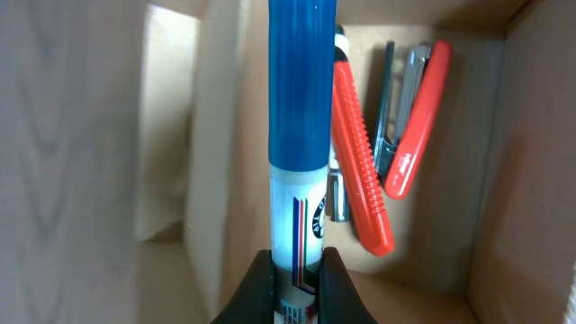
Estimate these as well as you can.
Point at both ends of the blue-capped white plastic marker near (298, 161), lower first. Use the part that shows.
(296, 322) and (300, 0)
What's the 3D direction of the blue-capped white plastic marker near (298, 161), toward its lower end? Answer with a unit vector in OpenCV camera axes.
(0.00, 0.98, 0.20)
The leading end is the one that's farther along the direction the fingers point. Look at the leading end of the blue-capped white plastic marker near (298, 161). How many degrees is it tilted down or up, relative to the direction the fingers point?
75 deg up
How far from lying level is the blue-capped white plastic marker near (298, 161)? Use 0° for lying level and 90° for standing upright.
9 deg
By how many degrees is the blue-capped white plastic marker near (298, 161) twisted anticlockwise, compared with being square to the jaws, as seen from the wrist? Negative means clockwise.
0
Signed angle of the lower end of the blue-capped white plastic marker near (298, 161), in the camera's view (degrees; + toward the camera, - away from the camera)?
-15
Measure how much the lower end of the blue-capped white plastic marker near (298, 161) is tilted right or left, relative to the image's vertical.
1 deg left
